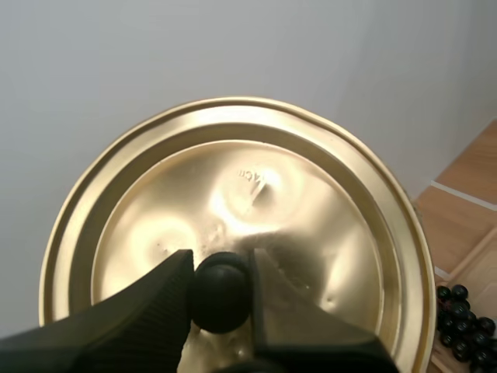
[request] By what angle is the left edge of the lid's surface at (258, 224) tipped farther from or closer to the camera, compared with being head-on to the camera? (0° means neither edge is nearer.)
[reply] 4° farther
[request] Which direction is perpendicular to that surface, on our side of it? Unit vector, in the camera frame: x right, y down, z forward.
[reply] x=-0.10, y=-0.10, z=-0.99
